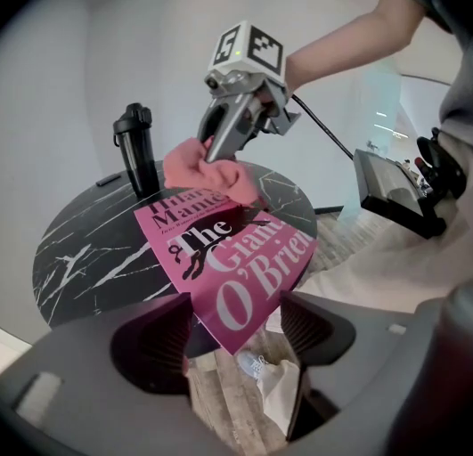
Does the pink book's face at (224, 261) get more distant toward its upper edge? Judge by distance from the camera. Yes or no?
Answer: yes
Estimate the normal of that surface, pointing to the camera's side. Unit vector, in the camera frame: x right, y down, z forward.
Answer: (0.05, -0.76, -0.65)
